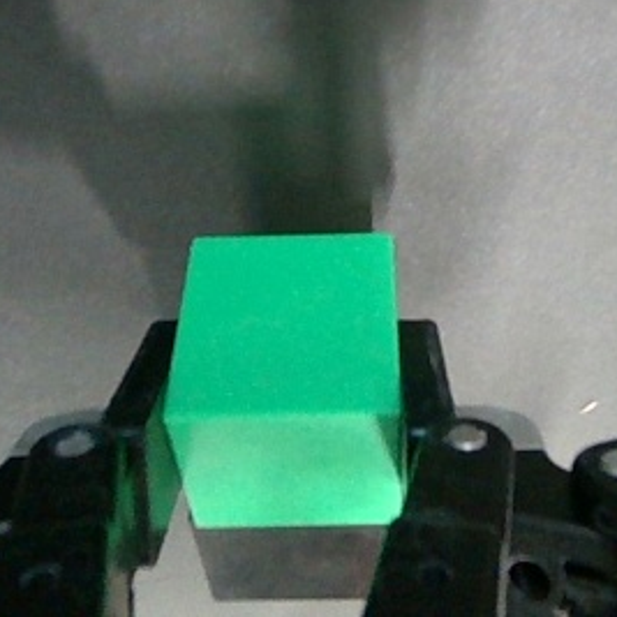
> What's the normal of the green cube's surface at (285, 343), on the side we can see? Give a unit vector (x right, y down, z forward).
(-0.08, -0.58, -0.81)
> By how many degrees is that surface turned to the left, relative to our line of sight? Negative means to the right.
7
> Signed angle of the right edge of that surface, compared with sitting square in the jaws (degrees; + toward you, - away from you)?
2
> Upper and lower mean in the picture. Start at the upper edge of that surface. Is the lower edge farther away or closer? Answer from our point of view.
Closer.
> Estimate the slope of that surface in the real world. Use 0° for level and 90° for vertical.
89°.
